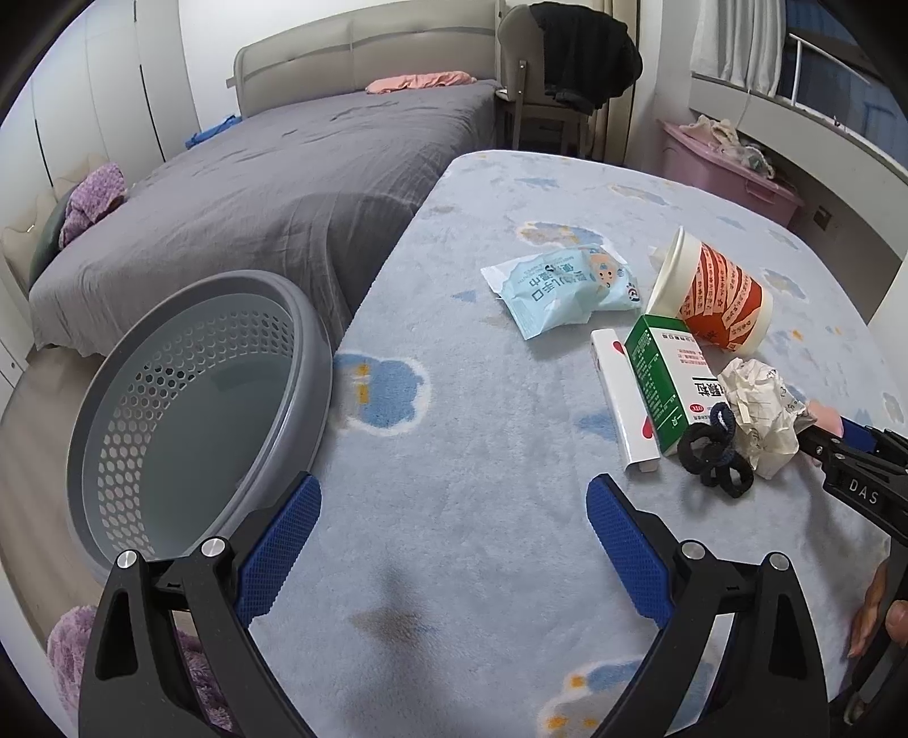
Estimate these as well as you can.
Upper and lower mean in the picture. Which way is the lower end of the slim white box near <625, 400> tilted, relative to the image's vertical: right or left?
Right
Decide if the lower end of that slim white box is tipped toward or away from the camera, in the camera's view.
Toward the camera
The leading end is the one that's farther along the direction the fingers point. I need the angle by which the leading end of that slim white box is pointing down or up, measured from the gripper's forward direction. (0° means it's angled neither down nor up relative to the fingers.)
37° up
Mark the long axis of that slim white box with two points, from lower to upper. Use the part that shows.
<644, 474> and <600, 328>
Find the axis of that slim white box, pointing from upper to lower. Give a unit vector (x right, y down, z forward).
[-0.01, 0.77, -0.64]
